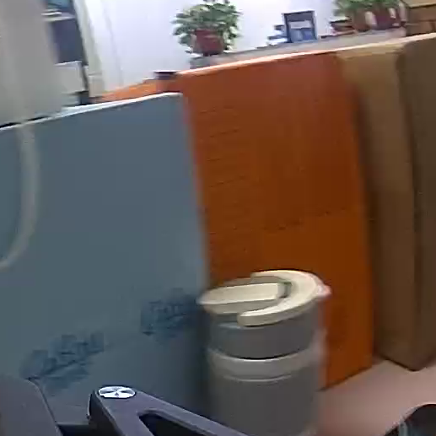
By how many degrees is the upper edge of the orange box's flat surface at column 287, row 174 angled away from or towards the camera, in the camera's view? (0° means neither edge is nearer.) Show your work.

Normal (right, down, forward): x=0.56, y=0.08, z=-0.82
Result: 1 deg towards

